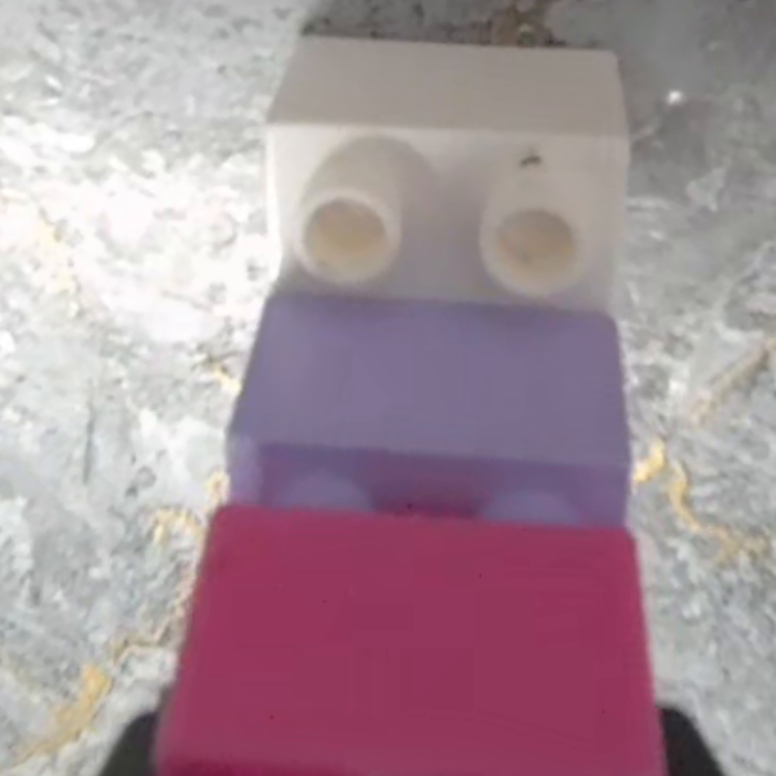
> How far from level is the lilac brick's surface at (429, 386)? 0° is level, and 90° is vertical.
80°
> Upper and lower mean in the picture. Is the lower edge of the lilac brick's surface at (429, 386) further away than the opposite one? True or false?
False
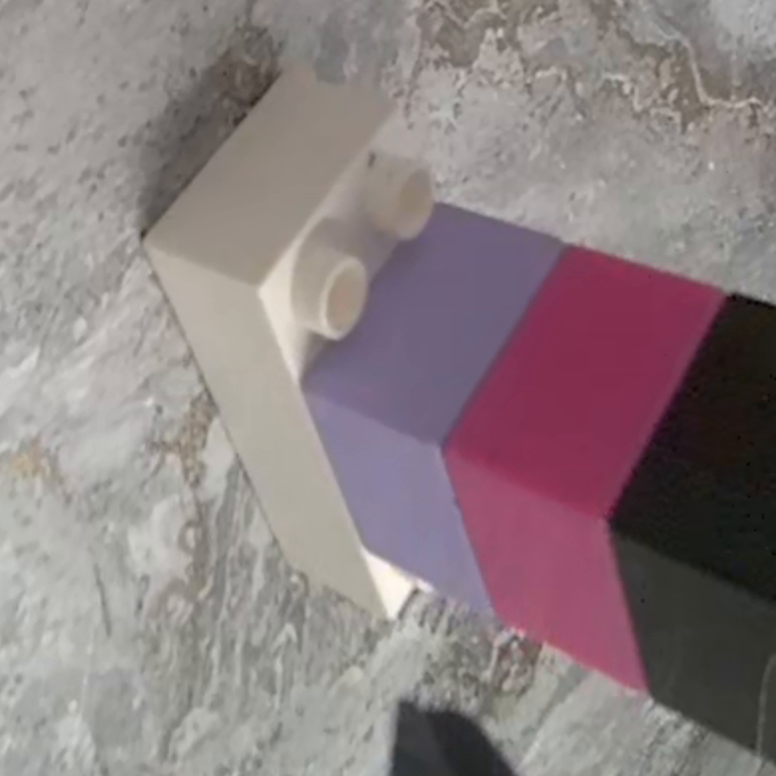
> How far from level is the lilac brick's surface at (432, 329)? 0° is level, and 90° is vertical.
87°
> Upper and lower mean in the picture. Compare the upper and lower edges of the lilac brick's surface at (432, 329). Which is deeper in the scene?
Upper
